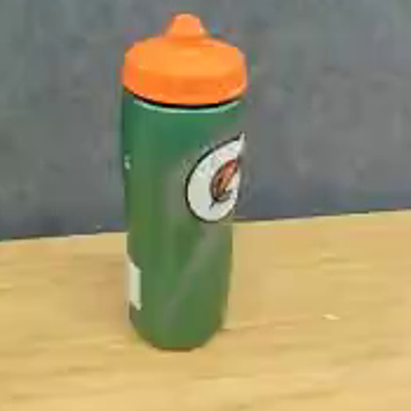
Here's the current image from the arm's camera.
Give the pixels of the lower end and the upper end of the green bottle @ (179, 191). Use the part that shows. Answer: (174, 348) and (184, 14)
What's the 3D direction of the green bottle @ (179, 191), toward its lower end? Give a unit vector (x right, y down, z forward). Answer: (-0.06, 0.87, 0.48)
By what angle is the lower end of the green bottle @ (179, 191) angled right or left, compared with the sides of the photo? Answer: Left by 2°
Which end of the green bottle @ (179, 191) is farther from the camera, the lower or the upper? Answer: Lower
